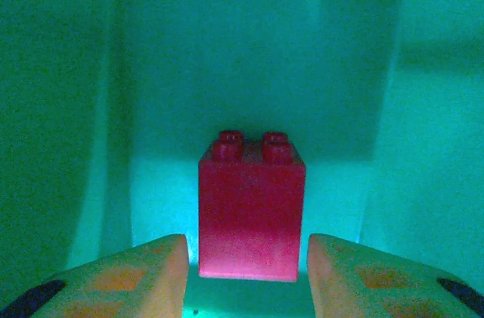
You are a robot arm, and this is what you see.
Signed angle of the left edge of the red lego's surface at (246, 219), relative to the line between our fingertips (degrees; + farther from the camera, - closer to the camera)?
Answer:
1
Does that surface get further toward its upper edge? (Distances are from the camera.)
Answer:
No
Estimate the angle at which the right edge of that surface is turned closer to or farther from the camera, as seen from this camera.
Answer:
Closer by 1 degree
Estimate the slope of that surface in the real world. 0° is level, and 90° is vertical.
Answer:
6 degrees
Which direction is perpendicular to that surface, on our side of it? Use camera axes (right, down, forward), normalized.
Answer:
[-0.04, 0.21, -0.98]
